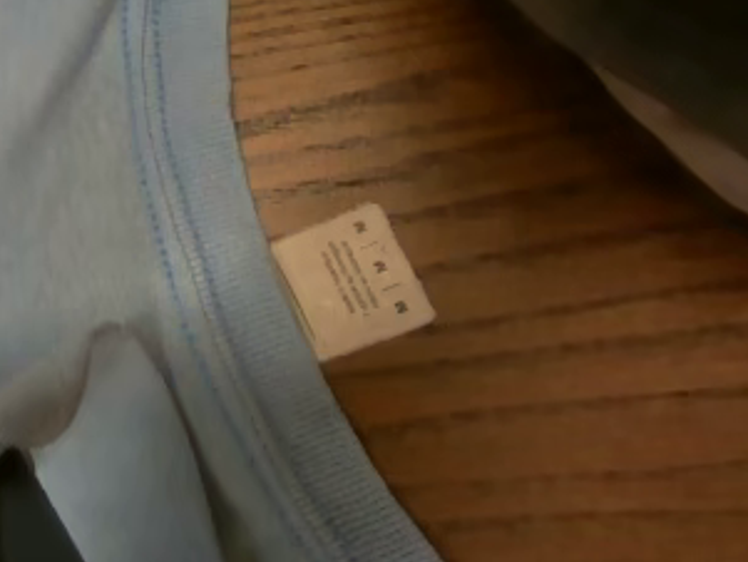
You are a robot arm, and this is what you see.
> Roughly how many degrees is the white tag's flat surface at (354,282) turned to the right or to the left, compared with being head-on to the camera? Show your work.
Normal (right, down, forward): (0.13, -0.03, -0.99)
Result: To the right by 6°.
